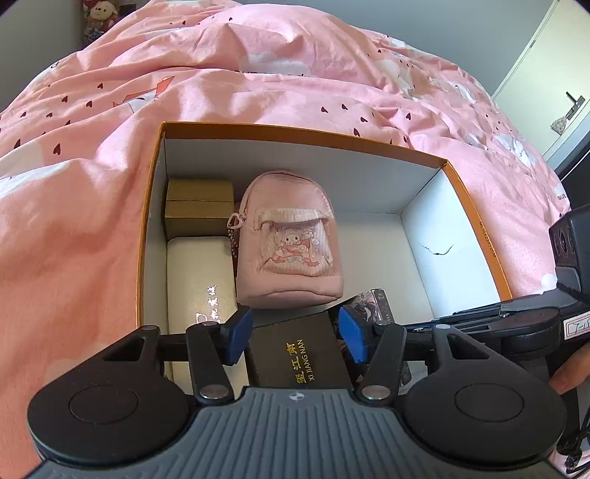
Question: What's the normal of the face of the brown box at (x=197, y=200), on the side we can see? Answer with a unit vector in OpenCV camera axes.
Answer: x=0.33, y=-0.45, z=-0.83

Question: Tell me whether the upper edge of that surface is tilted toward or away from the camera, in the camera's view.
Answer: Away.

